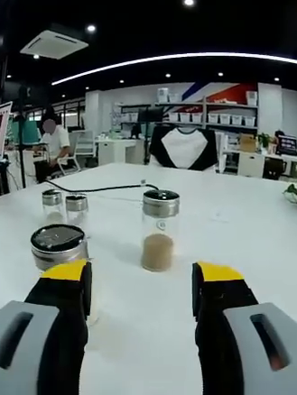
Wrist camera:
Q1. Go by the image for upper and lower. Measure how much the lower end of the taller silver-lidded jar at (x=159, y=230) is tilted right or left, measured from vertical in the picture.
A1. 3° left

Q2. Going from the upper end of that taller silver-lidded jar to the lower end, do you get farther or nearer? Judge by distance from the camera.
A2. farther

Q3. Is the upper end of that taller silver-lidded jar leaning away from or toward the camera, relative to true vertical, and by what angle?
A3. 1° away

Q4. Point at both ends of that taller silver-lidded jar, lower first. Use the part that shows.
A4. (x=156, y=271) and (x=161, y=190)

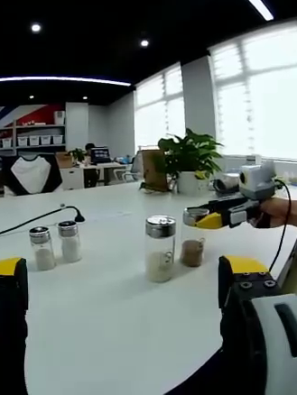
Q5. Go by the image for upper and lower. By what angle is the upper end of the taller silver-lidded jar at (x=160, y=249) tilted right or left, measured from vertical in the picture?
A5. 4° right

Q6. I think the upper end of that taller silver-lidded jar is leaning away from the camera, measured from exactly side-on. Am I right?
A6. no

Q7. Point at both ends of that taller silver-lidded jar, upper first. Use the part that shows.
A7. (x=162, y=215) and (x=157, y=282)

